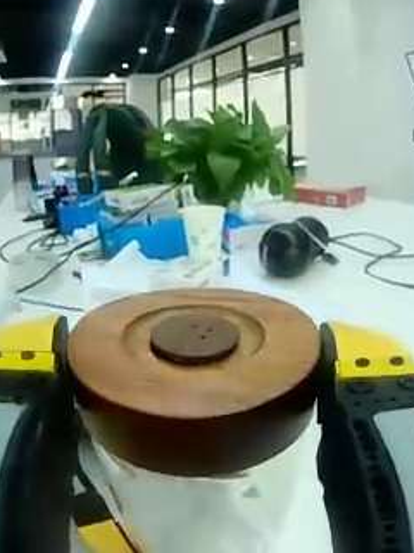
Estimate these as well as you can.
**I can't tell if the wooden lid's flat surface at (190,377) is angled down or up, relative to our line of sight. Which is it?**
up

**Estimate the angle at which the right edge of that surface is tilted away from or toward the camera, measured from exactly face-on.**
2° toward

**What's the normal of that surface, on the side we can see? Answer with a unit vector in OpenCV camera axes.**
x=-0.01, y=-0.89, z=-0.46

